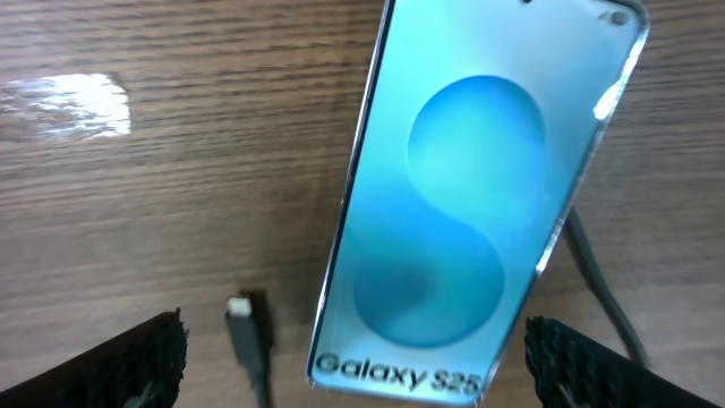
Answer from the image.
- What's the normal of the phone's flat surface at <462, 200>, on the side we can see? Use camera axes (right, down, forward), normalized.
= x=0.02, y=0.34, z=-0.94
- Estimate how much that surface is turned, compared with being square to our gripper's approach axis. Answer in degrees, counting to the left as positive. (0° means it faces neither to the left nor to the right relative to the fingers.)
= -1
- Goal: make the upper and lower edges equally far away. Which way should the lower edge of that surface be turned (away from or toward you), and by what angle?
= Turn it 20 degrees toward me
